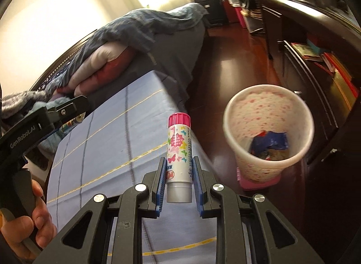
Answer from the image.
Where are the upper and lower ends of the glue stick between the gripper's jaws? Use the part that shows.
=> (179,112) and (179,203)
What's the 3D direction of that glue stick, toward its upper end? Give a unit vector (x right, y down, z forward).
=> [0.00, -0.87, 0.50]
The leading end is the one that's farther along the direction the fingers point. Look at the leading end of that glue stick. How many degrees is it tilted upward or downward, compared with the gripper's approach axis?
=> up by 43 degrees
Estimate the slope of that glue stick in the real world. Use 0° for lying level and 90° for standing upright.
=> 6 degrees
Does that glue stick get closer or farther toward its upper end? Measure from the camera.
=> farther
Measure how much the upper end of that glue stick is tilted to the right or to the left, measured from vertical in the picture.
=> 0 degrees
